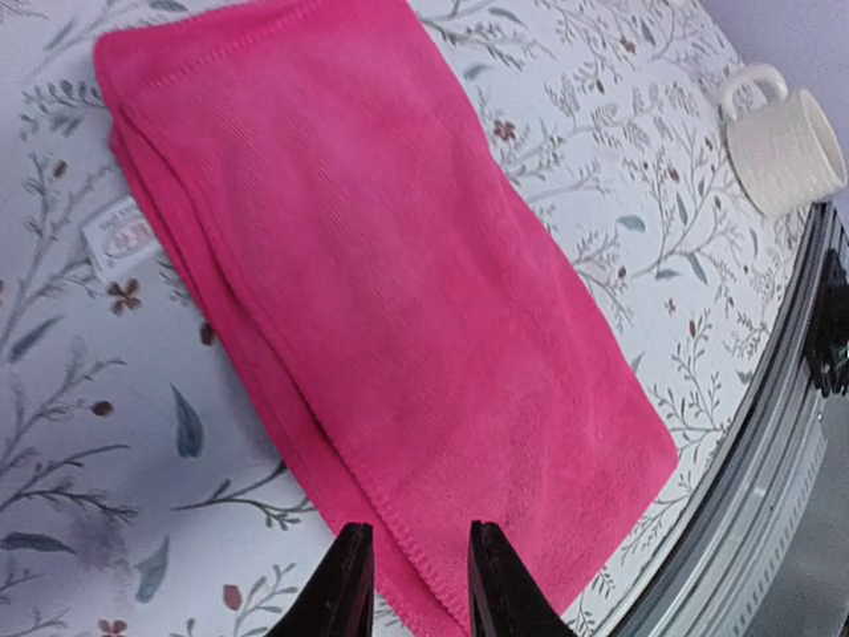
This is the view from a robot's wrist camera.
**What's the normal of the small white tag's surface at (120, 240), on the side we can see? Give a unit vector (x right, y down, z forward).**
[0.35, -0.15, -0.92]

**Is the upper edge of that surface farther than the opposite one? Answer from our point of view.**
Yes.

